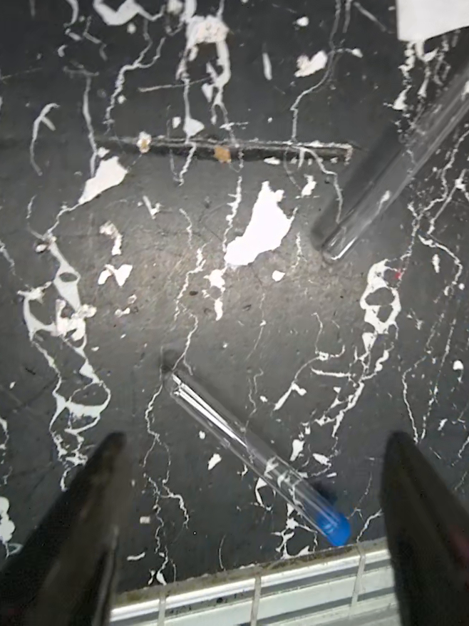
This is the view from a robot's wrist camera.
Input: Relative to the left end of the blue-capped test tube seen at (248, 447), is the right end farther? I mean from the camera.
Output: yes
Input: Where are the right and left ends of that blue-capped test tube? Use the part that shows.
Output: (348, 538) and (159, 366)
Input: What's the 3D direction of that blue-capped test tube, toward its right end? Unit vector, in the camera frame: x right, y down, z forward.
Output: (0.59, 0.59, 0.55)
